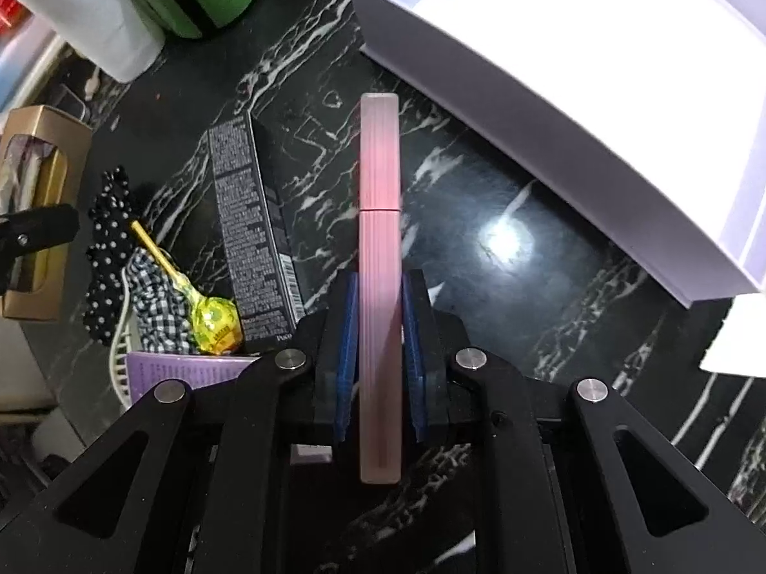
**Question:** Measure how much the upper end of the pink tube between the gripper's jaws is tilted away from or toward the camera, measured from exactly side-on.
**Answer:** Toward by 1°.

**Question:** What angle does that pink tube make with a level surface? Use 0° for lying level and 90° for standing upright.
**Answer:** 2°.

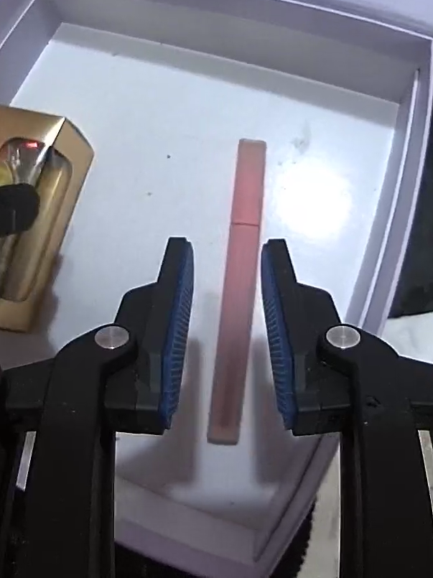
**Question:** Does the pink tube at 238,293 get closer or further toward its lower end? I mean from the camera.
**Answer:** Closer.

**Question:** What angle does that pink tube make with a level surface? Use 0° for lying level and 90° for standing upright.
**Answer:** 2°.

